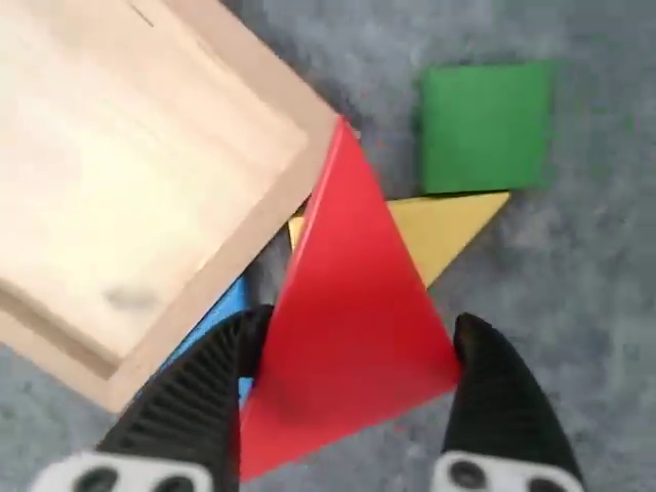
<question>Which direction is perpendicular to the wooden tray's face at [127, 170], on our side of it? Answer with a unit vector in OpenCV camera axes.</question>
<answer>[0.05, 0.30, -0.95]</answer>
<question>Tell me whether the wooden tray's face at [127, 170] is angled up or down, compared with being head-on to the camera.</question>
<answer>Down.</answer>
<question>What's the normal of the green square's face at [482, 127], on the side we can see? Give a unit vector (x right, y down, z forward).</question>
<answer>[0.04, 0.26, -0.96]</answer>
